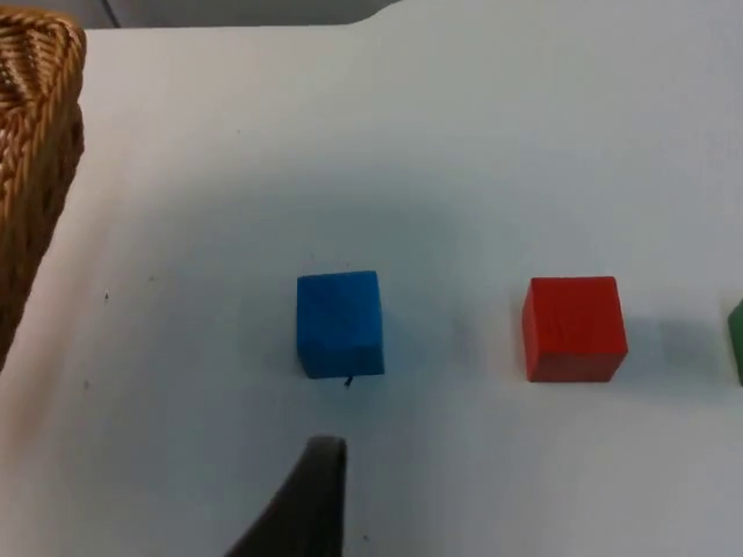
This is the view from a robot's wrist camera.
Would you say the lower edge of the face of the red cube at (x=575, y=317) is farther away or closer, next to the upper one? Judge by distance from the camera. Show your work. Normal (right, down, forward): [-0.09, -0.48, -0.87]
Result: Closer.
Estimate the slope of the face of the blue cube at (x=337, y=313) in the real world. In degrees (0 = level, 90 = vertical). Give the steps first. Normal (right, down, forward): [-0.09, -0.49, -0.86]
Up: [-0.07, -0.49, -0.87]
Result: 1°.
